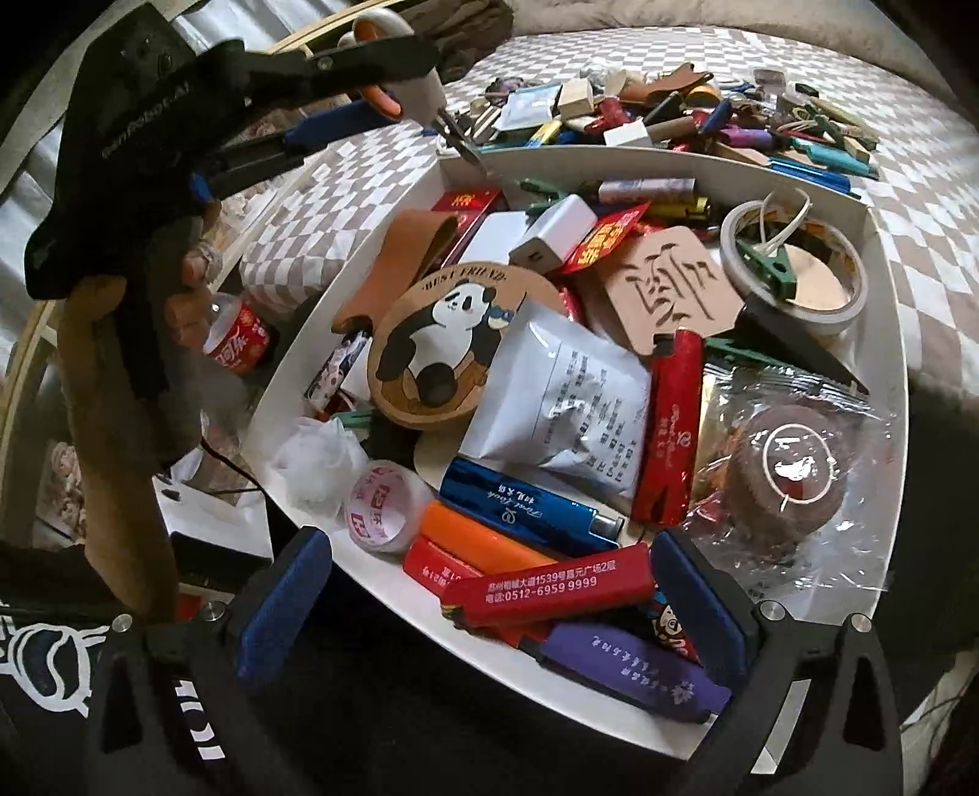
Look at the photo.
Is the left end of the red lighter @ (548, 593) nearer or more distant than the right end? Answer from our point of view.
More distant

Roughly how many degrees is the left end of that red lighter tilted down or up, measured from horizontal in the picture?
Down by 10°

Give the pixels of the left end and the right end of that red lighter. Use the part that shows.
(441, 607) and (653, 569)

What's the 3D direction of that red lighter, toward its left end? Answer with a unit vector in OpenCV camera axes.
(-0.89, 0.33, 0.32)

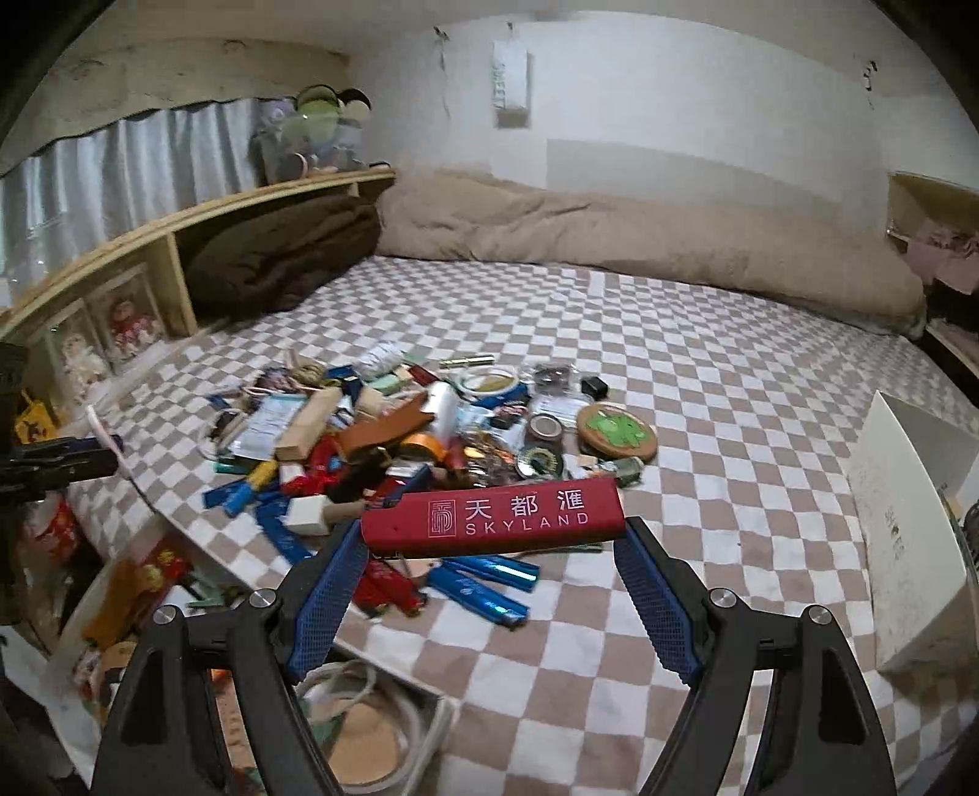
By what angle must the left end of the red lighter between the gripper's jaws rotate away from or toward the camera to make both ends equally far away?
0°

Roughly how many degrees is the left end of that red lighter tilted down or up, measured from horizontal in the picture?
Down by 6°

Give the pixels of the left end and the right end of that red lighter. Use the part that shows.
(360, 532) and (623, 504)

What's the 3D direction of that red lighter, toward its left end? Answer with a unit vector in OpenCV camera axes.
(-0.99, 0.10, -0.03)

